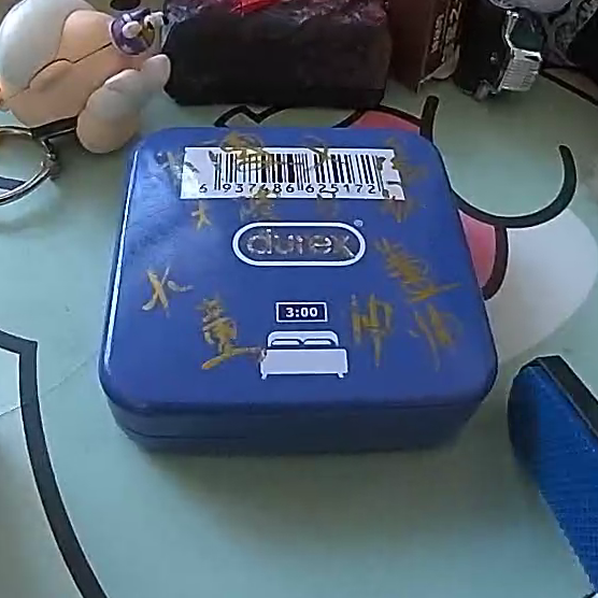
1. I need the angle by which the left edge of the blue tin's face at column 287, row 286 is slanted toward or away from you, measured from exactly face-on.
5 deg toward
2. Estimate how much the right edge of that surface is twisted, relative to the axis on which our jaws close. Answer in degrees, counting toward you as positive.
0
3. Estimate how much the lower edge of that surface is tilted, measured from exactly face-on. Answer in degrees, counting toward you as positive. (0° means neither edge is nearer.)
31
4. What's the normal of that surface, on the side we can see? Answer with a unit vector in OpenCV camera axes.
[0.09, -0.50, -0.86]
